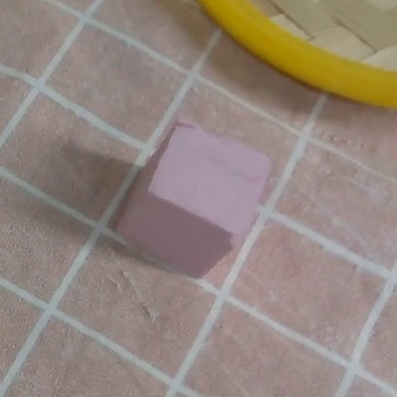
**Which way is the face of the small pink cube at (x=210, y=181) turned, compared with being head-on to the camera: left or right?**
Right.

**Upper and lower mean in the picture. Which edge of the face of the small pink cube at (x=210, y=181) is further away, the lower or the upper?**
The upper edge.

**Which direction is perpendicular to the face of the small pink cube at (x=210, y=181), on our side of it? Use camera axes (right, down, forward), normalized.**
[0.36, -0.46, -0.81]

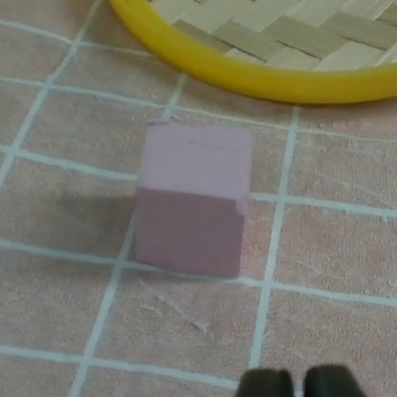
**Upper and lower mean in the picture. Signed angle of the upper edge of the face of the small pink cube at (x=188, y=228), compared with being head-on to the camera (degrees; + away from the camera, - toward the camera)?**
-45

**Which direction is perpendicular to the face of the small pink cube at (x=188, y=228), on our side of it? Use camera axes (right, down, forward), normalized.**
[-0.17, 0.67, -0.73]

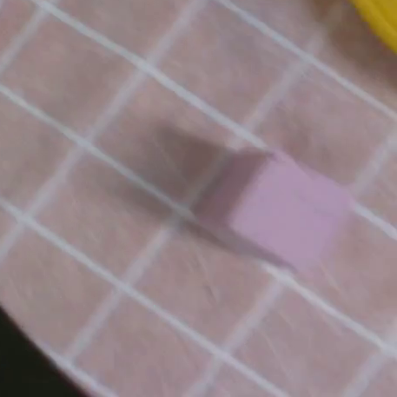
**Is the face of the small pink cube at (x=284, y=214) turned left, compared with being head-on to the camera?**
Nope.

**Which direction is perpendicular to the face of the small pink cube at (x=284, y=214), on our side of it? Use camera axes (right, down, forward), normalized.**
[0.30, 0.04, -0.95]

